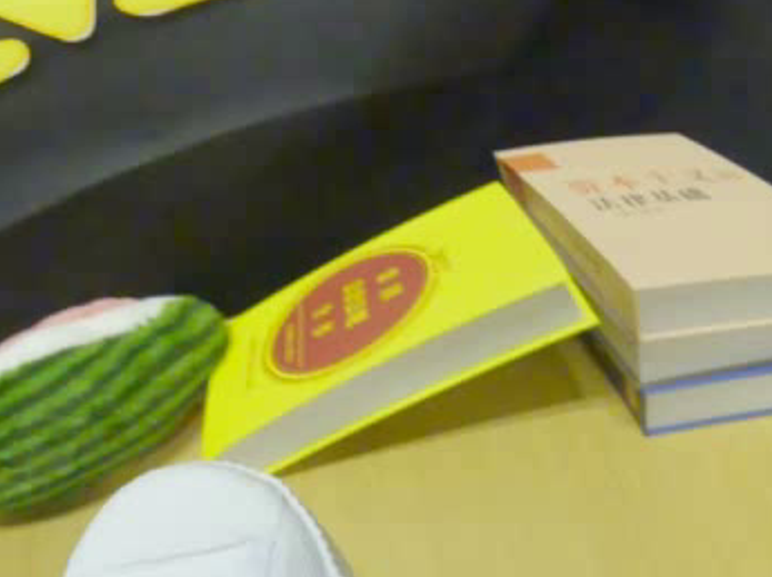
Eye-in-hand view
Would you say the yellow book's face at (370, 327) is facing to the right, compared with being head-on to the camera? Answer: Nope
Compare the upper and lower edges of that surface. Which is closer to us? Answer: Lower
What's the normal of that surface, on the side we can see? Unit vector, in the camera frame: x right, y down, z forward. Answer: x=-0.55, y=-0.69, z=-0.47
